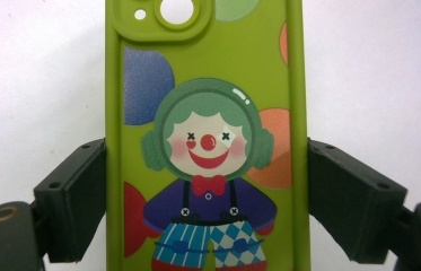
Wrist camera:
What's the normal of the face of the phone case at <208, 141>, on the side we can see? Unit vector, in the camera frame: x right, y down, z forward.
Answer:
(0.12, -0.01, -0.99)
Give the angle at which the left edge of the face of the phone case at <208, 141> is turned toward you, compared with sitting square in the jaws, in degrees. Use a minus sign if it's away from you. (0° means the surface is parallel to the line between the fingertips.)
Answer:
1
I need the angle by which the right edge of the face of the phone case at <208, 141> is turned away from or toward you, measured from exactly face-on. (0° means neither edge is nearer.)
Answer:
Away by 6°.
